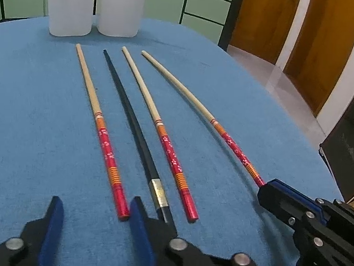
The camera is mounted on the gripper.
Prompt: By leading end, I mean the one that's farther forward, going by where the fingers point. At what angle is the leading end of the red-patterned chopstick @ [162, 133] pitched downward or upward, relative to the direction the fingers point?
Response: 35 degrees upward

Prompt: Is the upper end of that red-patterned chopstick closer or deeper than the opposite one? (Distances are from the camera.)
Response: Deeper

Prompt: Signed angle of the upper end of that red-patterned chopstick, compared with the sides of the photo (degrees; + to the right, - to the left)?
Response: -22

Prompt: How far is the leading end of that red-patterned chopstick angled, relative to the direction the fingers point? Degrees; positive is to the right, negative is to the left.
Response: -7

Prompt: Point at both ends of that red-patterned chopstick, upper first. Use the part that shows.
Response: [123, 46] and [193, 222]

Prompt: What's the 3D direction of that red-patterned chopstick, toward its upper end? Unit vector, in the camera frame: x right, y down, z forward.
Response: (-0.33, -0.72, 0.61)

